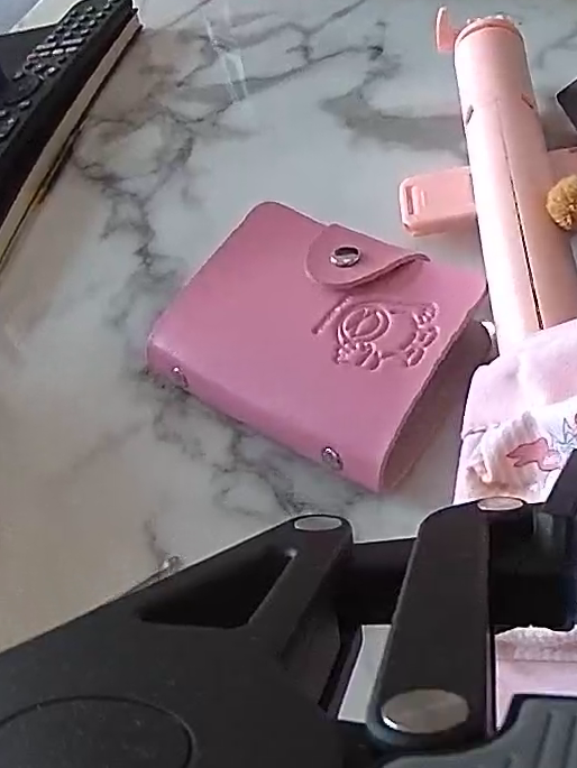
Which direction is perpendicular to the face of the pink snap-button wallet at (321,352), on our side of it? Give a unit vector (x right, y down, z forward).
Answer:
(-0.30, -0.57, -0.76)
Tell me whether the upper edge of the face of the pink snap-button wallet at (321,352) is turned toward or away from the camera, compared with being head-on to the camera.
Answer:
away
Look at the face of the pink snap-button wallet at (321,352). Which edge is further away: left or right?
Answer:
left
